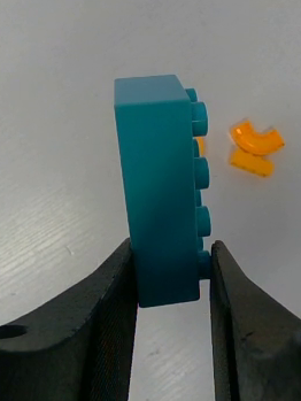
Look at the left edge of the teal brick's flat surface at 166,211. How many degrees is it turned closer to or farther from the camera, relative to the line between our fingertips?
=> closer by 10 degrees
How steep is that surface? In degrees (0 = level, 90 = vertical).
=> 29 degrees
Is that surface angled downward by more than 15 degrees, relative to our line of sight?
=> yes
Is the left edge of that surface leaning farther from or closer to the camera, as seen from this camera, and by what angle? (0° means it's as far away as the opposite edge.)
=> closer by 7 degrees
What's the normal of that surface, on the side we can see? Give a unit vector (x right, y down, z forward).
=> (0.08, 0.44, -0.89)
